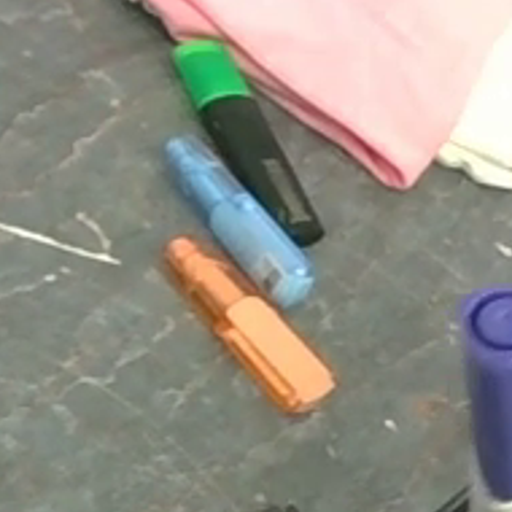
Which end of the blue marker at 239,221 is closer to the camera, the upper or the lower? Lower.
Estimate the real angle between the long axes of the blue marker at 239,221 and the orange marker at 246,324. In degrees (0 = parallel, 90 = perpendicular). 7°.
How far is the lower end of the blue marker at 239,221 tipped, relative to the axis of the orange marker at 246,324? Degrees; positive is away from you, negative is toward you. -6
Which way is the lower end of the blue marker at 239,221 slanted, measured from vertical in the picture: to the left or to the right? Right.
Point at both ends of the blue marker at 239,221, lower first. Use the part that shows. 304,300 and 171,139
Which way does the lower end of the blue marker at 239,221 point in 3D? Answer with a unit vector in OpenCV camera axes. [0.56, 0.71, -0.43]
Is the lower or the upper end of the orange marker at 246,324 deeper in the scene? Upper.
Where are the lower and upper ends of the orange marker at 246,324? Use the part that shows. 319,403 and 170,241
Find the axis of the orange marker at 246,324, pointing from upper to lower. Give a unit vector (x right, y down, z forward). [0.63, 0.70, -0.33]
